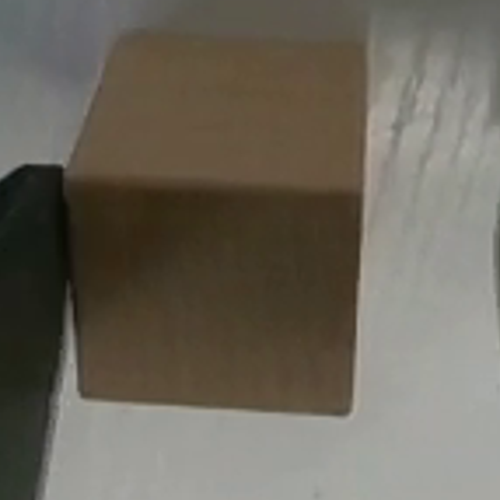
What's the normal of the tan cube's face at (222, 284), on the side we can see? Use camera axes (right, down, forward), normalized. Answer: (-0.08, 0.57, -0.82)
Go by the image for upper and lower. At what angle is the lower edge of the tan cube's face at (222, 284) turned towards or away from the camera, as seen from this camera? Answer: away from the camera by 37°
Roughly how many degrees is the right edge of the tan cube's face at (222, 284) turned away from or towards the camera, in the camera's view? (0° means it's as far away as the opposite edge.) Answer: towards the camera by 7°
